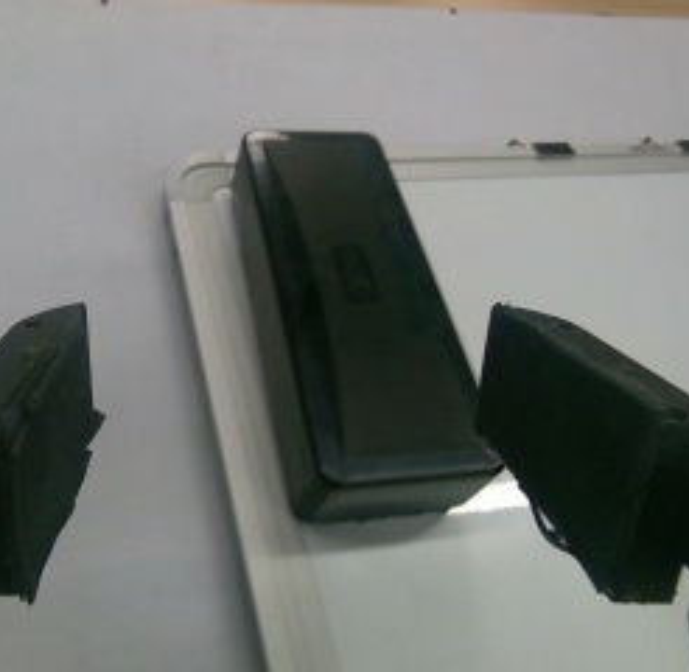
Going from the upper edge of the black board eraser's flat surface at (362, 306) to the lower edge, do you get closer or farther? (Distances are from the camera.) Closer.
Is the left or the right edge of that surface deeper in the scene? Right.
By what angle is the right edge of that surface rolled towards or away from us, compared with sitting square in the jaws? Away by 6 degrees.
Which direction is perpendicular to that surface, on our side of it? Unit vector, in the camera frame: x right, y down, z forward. x=0.27, y=-0.52, z=-0.81
